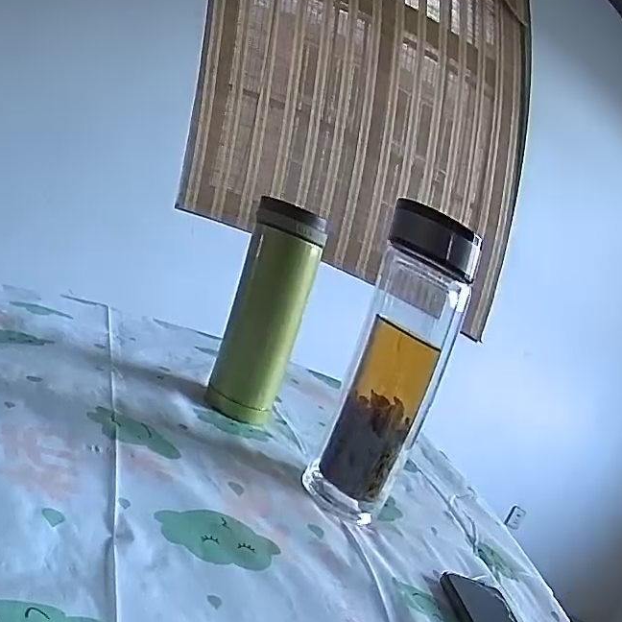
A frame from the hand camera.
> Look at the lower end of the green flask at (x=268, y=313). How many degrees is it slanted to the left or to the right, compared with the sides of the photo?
17° to the left
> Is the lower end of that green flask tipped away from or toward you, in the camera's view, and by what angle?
7° away from me
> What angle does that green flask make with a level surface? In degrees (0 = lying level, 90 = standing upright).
89°
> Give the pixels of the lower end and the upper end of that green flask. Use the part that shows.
(x=233, y=420) and (x=297, y=206)
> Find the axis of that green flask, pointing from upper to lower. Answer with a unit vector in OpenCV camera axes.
(-0.36, 0.93, 0.09)
